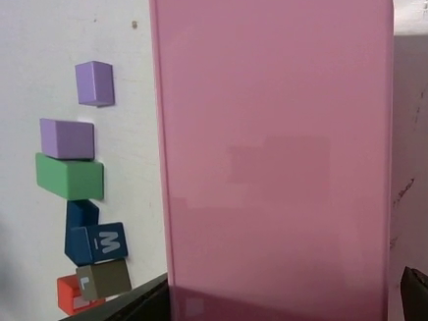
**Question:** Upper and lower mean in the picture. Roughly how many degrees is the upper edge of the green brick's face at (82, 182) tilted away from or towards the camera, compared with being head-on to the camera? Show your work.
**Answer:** Normal (right, down, forward): x=0.58, y=0.17, z=-0.80
Result: towards by 13 degrees

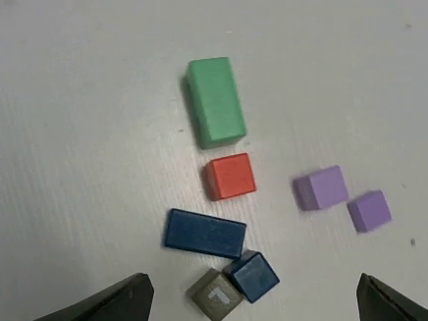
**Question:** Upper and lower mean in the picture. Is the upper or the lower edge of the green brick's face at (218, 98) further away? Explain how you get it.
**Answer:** Normal (right, down, forward): x=0.19, y=-0.15, z=-0.97
Result: upper

